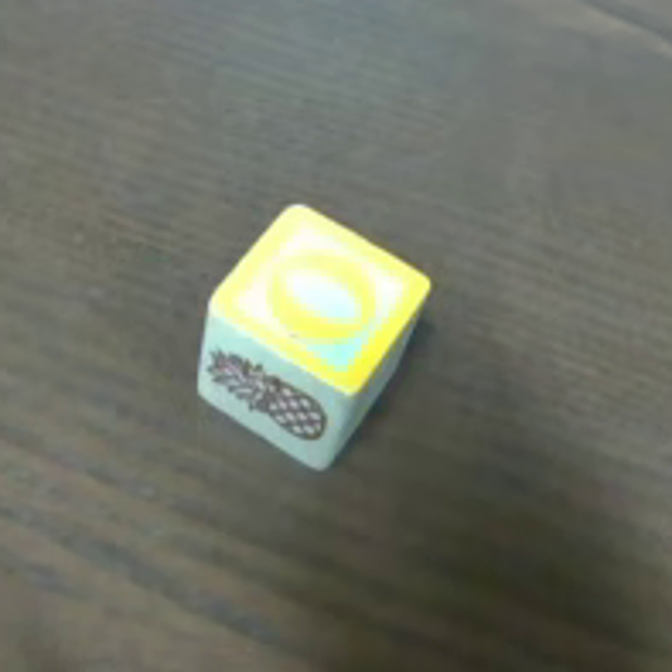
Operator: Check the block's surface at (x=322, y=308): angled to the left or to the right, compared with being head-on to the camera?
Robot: to the right
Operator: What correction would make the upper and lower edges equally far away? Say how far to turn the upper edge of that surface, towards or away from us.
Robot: turn it 32 degrees towards us
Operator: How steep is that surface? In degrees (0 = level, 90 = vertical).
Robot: 2 degrees
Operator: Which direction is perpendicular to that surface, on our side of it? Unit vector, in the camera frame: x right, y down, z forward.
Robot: (0.17, -0.51, -0.84)
